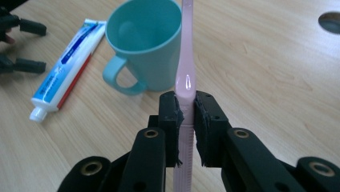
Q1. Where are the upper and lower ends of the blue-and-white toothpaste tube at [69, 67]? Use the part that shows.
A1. [100, 18] and [36, 121]

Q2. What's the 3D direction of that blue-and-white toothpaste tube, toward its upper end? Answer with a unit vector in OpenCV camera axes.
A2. [0.23, -0.86, 0.45]

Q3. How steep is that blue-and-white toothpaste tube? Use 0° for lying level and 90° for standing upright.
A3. 4 deg

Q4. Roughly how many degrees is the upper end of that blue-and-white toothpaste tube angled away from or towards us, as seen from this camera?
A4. away by 25 deg

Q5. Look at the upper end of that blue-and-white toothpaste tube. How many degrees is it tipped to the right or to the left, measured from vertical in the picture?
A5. right by 32 deg

